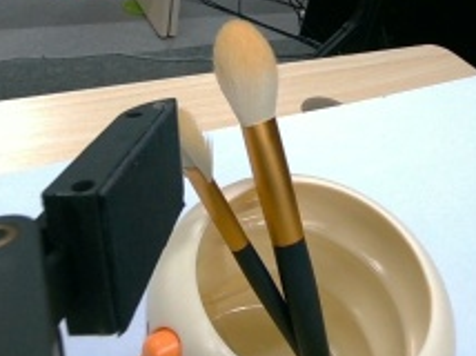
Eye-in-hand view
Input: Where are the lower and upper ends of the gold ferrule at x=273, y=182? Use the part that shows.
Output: x=288, y=245 and x=259, y=122
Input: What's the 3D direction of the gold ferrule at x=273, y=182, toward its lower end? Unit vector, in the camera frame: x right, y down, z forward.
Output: (0.25, 0.95, 0.17)
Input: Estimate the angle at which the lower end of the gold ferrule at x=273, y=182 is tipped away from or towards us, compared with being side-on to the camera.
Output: 11° away from us
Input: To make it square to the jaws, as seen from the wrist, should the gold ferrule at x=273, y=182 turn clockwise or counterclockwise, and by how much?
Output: turn it 14° clockwise
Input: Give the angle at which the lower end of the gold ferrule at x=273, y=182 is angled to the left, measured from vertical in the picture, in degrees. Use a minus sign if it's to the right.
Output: -14
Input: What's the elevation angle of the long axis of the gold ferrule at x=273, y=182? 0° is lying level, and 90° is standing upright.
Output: 49°
